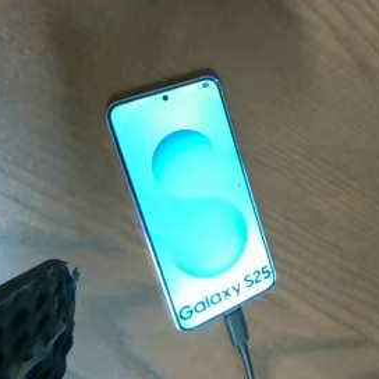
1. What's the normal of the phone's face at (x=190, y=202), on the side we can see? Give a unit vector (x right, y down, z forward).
[0.28, 0.12, -0.95]
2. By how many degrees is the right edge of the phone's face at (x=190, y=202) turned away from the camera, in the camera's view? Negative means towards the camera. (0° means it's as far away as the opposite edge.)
17
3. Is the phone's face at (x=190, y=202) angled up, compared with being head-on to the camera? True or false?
false
